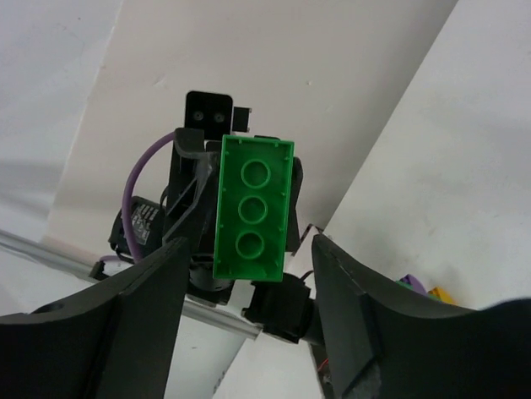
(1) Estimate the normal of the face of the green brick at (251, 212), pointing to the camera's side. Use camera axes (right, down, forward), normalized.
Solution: (0.03, -0.01, -1.00)
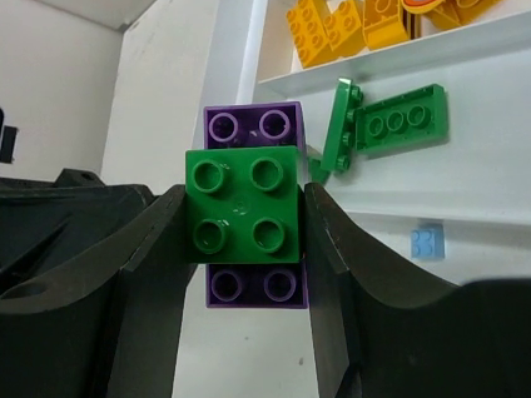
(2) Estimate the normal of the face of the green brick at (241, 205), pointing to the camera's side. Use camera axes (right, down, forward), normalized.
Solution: (-0.09, 0.07, -0.99)
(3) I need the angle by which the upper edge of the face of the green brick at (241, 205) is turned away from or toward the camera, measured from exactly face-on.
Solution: Toward the camera by 5 degrees.
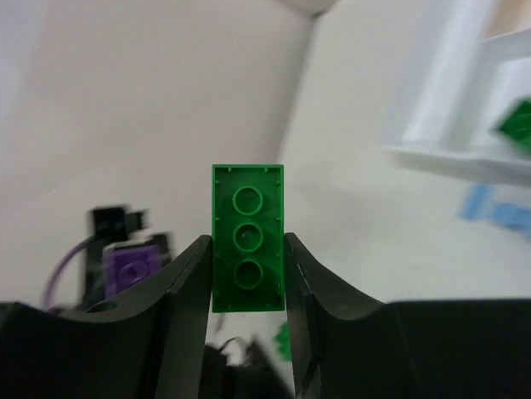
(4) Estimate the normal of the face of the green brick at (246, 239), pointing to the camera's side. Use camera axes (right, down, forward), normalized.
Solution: (0.04, -0.12, -0.99)
